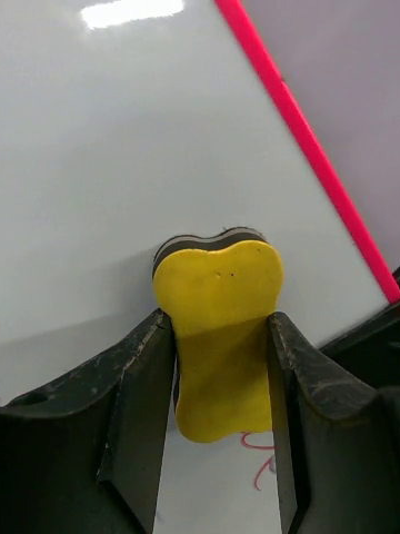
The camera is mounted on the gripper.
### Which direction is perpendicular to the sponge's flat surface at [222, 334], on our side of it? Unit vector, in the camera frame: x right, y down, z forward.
[0.08, 0.37, -0.93]

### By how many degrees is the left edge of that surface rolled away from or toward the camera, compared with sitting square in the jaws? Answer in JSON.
{"direction": "toward", "degrees": 10}

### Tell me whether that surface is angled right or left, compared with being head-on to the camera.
Right

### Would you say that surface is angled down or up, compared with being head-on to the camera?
Down

